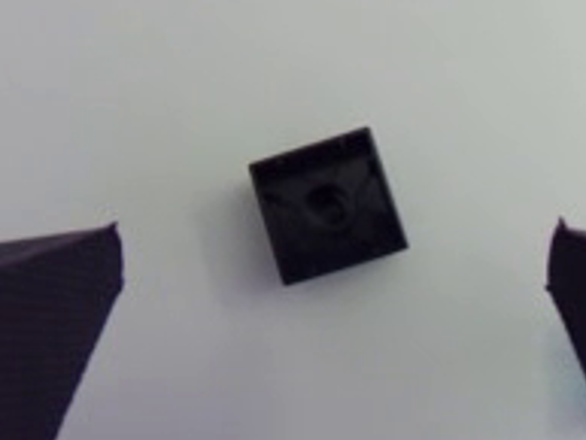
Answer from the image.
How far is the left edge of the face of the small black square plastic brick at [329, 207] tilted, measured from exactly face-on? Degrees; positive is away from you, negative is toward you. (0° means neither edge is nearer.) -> 3
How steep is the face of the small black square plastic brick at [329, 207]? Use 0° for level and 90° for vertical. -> 2 degrees
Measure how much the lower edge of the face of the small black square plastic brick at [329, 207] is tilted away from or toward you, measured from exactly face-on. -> 4 degrees toward me
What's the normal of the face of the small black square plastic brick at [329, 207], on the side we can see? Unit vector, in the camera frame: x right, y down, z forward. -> [-0.11, -0.05, -0.99]
